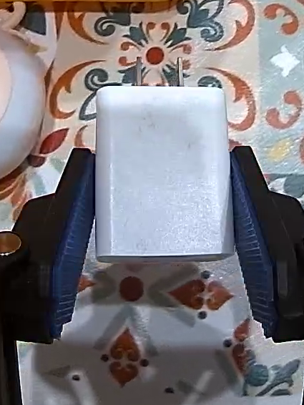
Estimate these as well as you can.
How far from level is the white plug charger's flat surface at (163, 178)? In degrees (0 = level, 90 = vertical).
10 degrees.

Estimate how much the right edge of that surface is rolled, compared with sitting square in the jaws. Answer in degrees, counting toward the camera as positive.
-1

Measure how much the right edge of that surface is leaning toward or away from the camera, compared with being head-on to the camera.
Away by 1 degree.

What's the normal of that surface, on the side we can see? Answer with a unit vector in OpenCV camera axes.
(0.00, 0.02, -1.00)

